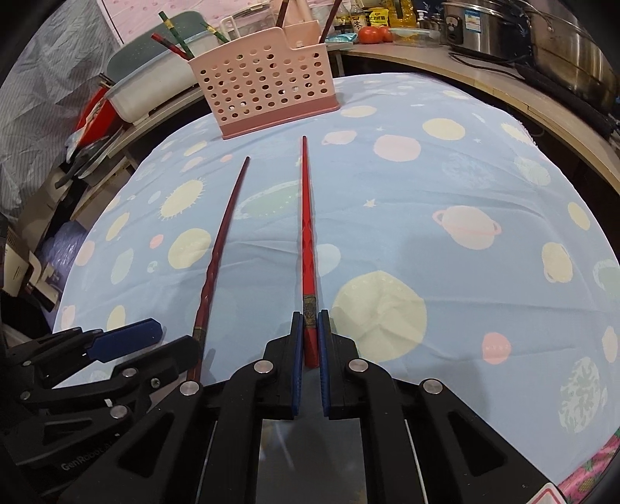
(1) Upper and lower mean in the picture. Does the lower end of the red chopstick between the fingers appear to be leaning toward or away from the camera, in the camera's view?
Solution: Toward the camera
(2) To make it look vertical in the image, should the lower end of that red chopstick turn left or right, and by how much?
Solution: Turn it 2 deg left
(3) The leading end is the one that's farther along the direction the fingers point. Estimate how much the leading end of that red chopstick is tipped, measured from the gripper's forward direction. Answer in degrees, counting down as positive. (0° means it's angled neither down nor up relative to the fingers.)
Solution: -39
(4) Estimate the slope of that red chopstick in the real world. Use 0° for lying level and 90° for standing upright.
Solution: 1 deg
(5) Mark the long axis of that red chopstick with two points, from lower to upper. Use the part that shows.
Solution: (312, 367) and (304, 136)
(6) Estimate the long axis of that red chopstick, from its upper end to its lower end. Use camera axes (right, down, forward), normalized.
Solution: [0.03, 0.78, -0.62]
